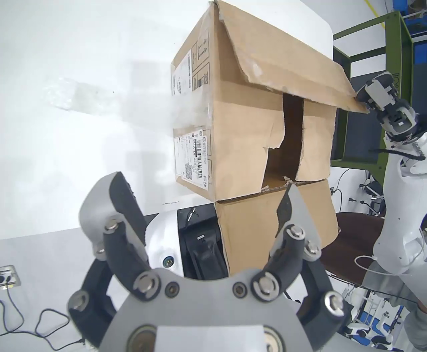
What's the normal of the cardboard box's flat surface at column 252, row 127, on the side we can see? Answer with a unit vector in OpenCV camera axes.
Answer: [0.53, 0.15, -0.84]
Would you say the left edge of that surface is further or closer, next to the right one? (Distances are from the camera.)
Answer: closer
